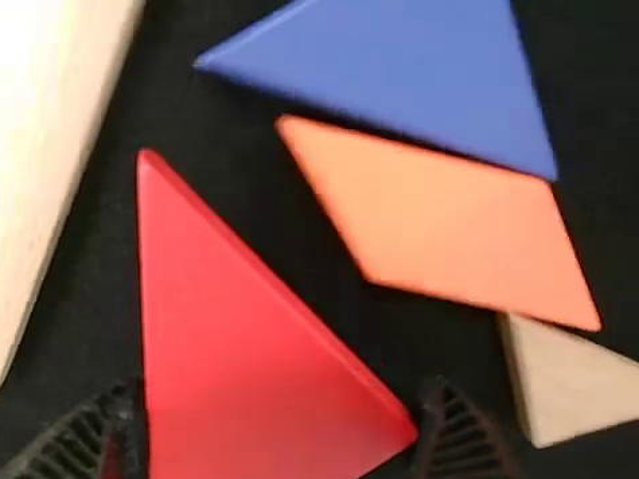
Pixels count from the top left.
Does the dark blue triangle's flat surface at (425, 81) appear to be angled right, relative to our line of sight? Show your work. Normal (right, down, forward): x=0.16, y=0.35, z=-0.92
Result: Yes
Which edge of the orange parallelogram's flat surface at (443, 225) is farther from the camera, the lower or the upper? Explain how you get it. Normal (right, down, forward): x=0.18, y=0.32, z=-0.93
Result: Lower
